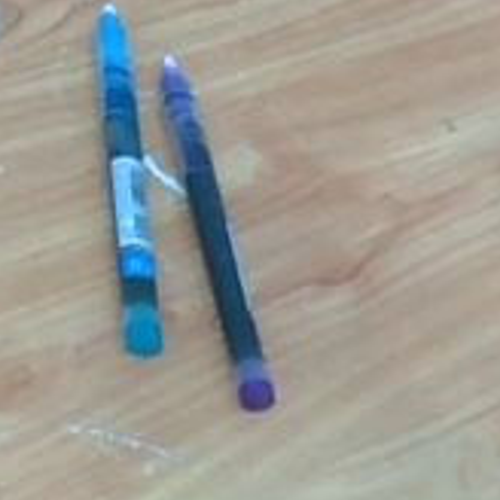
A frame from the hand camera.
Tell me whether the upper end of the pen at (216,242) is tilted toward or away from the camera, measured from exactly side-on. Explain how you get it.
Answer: Ends: upper (168,56); lower (260,410)
Axis, lower to upper (right, down, forward): (-0.18, -0.78, 0.61)
Result: away from the camera
